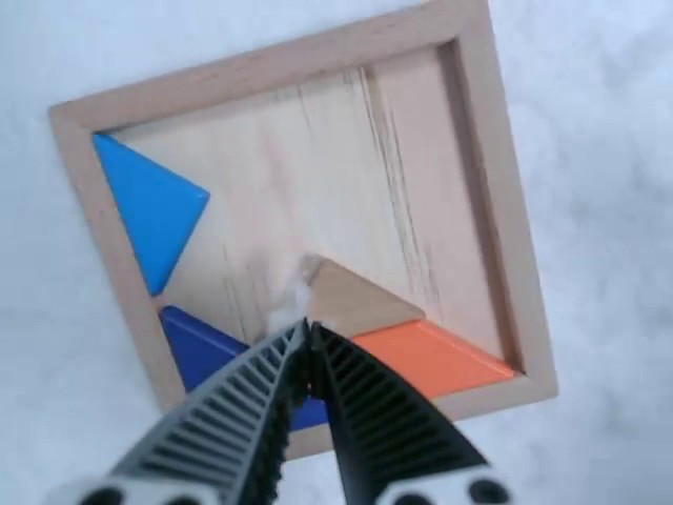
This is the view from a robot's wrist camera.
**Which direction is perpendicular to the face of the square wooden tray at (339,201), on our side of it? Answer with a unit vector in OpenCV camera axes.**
[0.01, 0.25, -0.97]

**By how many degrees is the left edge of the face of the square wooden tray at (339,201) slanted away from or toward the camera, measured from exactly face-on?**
Toward the camera by 1°

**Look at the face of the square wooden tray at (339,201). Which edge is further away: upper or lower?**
The lower edge

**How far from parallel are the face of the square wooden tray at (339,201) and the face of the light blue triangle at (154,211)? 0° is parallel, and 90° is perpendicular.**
1°

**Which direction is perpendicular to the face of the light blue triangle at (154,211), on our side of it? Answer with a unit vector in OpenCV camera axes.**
[0.01, 0.25, -0.97]

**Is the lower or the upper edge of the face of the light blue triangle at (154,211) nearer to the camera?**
The upper edge

